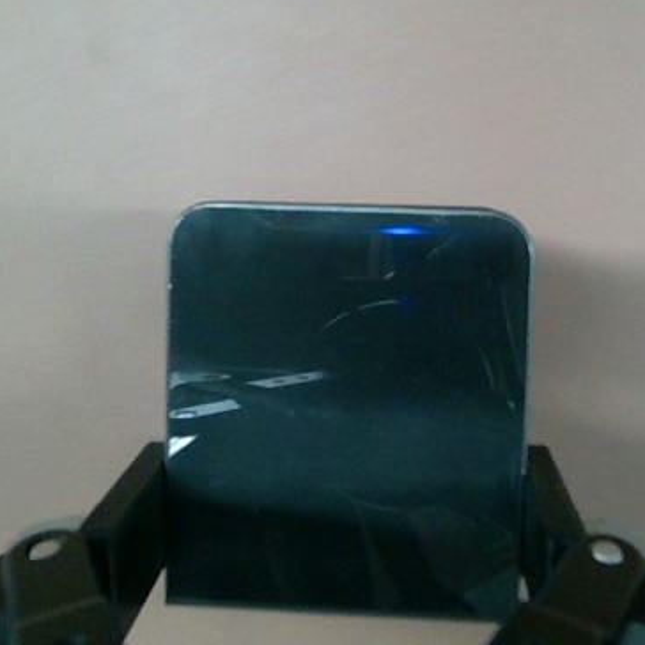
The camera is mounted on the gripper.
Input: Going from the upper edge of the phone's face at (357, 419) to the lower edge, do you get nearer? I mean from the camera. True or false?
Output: false
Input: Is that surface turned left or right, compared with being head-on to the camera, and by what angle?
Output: 4° left
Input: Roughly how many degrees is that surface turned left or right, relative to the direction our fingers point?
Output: 1° left
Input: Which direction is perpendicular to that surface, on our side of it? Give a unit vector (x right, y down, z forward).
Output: x=-0.11, y=0.13, z=-0.99
